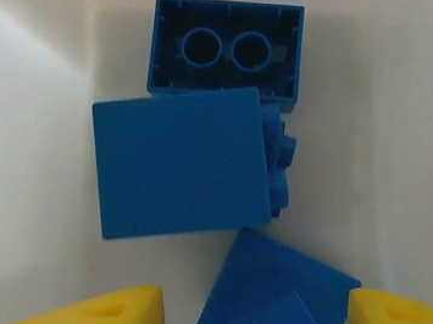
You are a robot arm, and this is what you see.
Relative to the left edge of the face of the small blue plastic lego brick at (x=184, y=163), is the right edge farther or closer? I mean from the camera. Closer
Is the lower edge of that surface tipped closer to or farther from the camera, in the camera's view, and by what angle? Closer to the camera by 3°
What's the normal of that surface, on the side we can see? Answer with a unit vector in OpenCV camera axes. [-0.08, -0.06, -1.00]
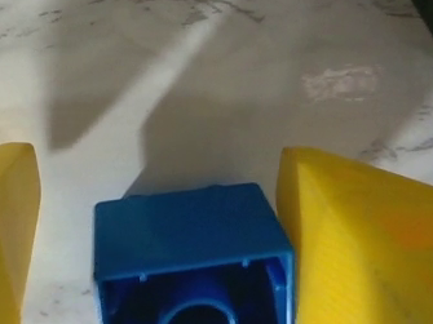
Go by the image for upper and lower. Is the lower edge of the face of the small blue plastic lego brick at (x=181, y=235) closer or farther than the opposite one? Closer
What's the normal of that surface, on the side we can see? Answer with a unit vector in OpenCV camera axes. [-0.01, -0.88, -0.48]
